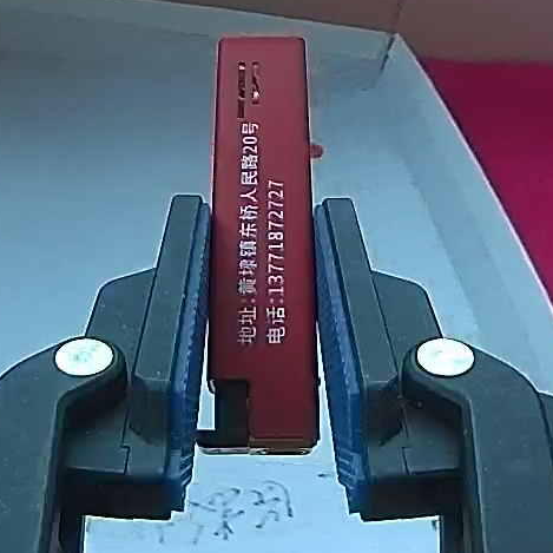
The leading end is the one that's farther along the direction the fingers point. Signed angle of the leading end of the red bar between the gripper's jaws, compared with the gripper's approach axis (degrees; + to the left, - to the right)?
0
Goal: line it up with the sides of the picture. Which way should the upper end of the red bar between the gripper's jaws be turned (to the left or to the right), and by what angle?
Turn it to the right by 1°.
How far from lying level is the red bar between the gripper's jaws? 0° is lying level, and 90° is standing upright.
17°.
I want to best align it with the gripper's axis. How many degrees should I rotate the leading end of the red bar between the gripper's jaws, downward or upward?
Turn it downward by 34°.
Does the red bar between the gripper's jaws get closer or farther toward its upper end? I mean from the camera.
Farther.
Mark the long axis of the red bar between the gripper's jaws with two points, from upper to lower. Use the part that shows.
x=258, y=35 and x=263, y=455
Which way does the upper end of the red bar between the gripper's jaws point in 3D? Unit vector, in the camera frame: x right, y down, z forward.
x=-0.02, y=-0.92, z=0.40
